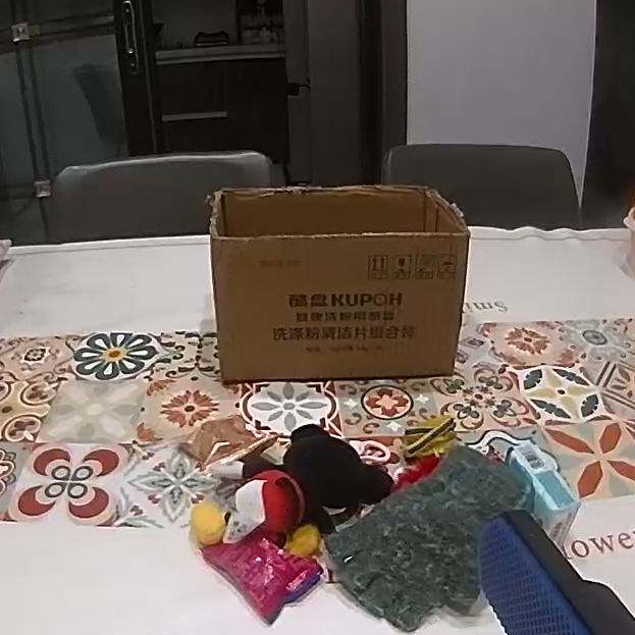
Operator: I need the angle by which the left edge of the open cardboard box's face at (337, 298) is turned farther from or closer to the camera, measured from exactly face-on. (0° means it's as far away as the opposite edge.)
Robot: 6 deg closer
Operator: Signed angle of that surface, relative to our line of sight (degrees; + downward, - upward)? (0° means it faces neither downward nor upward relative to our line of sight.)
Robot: 29
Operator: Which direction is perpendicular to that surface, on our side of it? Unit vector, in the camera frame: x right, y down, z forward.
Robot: [0.07, 0.50, -0.86]
